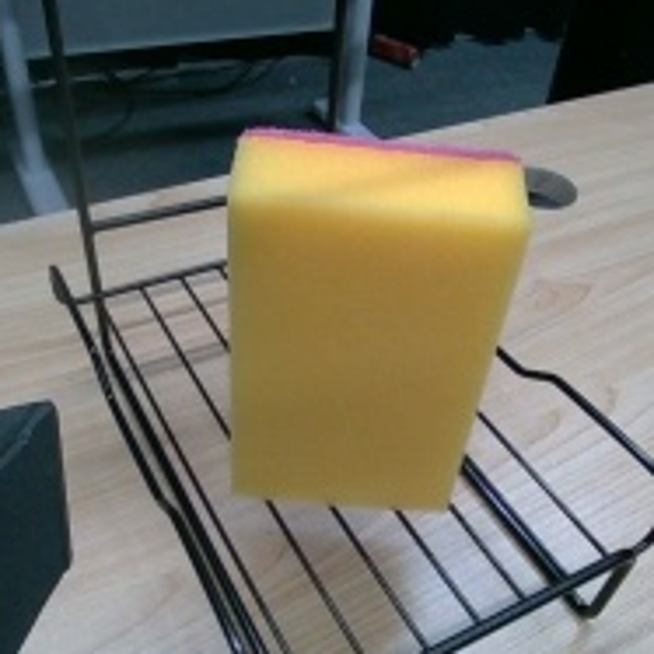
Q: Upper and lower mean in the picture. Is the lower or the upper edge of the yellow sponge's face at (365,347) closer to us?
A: upper
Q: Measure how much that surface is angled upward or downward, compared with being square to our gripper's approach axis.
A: 26 deg down
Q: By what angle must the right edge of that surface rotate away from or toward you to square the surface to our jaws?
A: turn it 2 deg away from me
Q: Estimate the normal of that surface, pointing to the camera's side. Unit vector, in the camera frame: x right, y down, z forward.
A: [-0.01, 0.62, -0.78]
